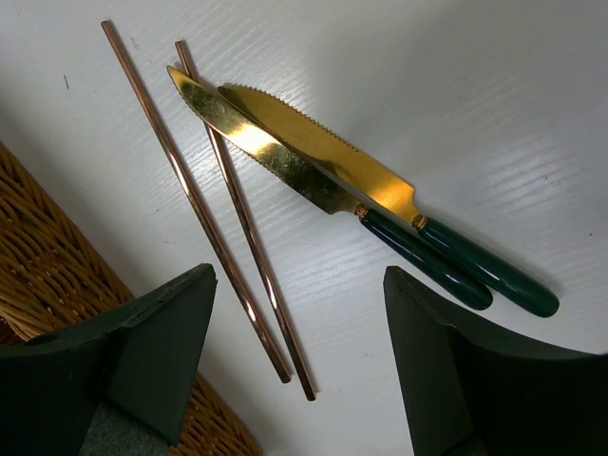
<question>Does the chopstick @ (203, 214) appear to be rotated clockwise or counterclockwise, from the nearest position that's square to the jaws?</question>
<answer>CCW.</answer>
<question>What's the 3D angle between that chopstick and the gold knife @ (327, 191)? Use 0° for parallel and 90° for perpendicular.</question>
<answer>37 degrees.</answer>
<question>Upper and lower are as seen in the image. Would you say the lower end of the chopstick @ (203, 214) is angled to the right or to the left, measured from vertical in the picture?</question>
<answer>Right.</answer>
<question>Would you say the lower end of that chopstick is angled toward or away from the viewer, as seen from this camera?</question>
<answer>Away.</answer>
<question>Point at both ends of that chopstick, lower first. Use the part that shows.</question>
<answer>(289, 381) and (105, 21)</answer>
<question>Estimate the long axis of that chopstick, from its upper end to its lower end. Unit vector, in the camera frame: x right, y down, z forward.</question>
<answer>x=0.35, y=0.86, z=0.36</answer>
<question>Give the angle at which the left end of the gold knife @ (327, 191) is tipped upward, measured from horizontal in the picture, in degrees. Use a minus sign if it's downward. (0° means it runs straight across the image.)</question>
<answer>35</answer>
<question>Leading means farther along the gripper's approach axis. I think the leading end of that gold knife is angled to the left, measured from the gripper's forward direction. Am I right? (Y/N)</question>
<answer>Y</answer>
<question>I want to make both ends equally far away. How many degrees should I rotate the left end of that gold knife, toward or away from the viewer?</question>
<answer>Turn it away from the viewer by 5 degrees.</answer>
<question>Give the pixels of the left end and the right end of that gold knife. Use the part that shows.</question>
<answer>(162, 76) and (489, 304)</answer>
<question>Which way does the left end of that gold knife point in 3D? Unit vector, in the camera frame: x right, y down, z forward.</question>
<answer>x=-0.82, y=-0.56, z=-0.07</answer>
